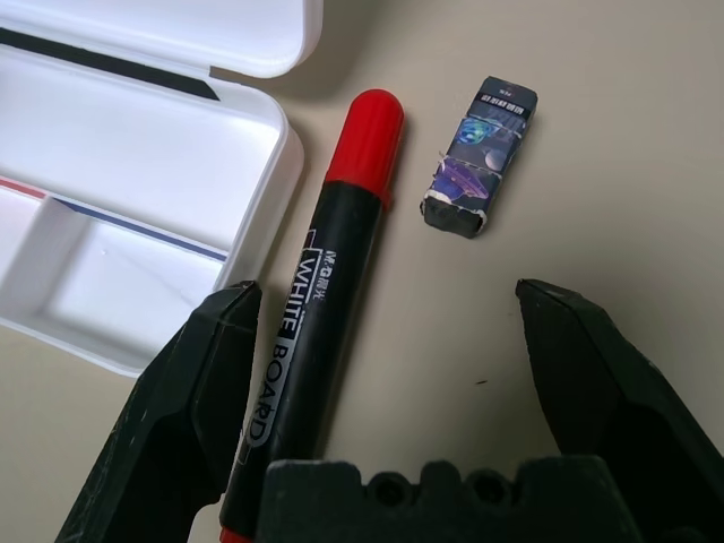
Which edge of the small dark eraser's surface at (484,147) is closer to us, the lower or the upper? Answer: lower
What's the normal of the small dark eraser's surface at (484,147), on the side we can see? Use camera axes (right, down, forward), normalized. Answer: (-0.06, -0.24, -0.97)
